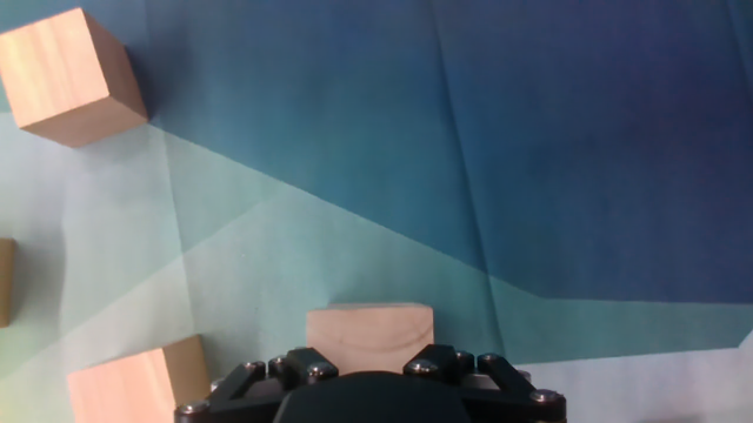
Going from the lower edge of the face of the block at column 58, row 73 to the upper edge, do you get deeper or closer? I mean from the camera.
deeper
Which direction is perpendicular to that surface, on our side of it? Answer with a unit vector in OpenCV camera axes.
(0.02, -0.08, -1.00)
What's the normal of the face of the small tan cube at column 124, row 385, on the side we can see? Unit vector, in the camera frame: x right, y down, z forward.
(0.00, -0.08, -1.00)
